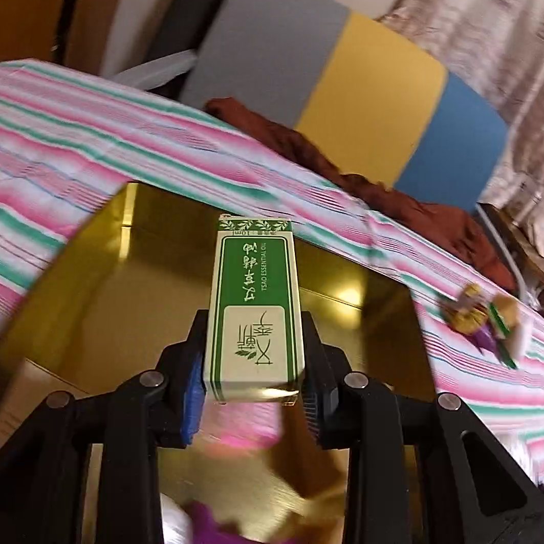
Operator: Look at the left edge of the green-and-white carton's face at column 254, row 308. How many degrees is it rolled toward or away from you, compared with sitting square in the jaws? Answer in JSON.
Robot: {"direction": "away", "degrees": 2}
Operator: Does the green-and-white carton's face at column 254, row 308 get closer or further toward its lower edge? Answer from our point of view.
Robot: Closer.
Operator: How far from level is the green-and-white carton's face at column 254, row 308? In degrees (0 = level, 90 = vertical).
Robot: 22°.
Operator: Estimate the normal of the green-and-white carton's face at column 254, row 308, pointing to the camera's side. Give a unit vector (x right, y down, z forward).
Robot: x=0.03, y=-0.59, z=-0.81
